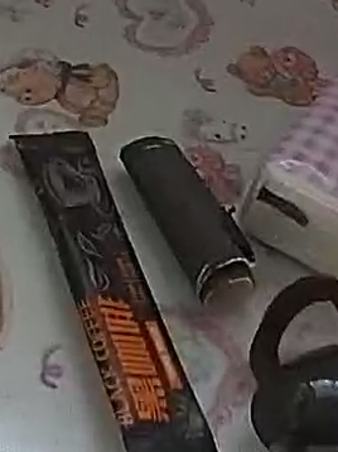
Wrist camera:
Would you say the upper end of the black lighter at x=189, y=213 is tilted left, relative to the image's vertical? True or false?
True
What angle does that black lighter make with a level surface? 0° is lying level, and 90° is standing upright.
3°
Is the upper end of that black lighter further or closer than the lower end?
Further
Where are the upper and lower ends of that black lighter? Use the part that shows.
x=140, y=135 and x=237, y=292
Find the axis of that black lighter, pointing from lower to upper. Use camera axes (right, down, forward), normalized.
[-0.41, -0.69, 0.59]
